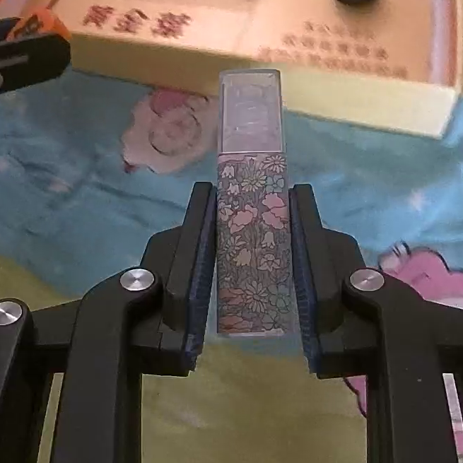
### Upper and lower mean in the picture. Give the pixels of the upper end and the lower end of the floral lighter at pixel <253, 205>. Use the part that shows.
<252, 70> and <255, 339>

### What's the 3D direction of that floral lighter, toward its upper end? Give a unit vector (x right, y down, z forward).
x=0.01, y=-0.96, z=0.27

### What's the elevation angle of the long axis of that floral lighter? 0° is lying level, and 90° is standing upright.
7°

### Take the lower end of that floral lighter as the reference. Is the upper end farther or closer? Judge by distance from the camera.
farther

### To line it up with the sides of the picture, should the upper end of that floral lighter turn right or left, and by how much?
turn it 1° right

